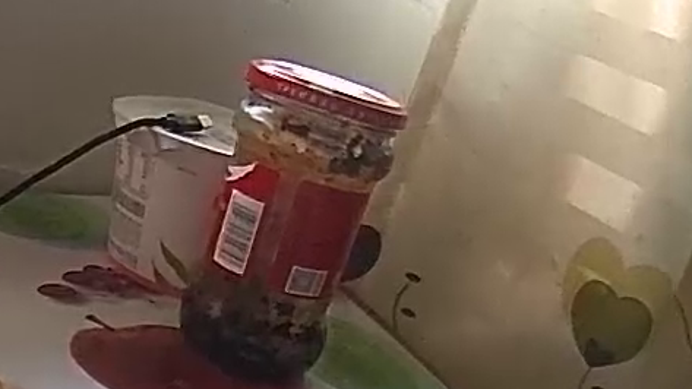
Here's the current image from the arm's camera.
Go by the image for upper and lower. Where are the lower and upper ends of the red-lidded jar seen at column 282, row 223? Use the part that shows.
column 242, row 377 and column 319, row 71
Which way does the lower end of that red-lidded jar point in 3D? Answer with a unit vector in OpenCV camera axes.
[-0.28, 0.94, 0.22]
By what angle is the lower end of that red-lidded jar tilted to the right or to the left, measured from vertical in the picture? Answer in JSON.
{"direction": "left", "degrees": 14}
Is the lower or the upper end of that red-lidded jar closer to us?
The upper end.
